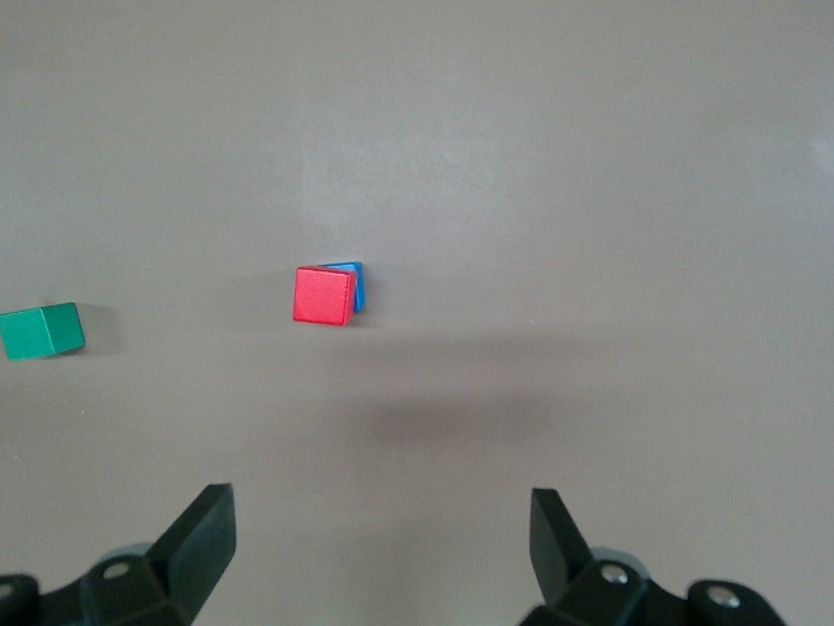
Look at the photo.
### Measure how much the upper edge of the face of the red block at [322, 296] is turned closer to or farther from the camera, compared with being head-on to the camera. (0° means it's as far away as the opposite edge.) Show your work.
Normal (right, down, forward): x=-0.02, y=0.13, z=-0.99
Result: closer by 6°

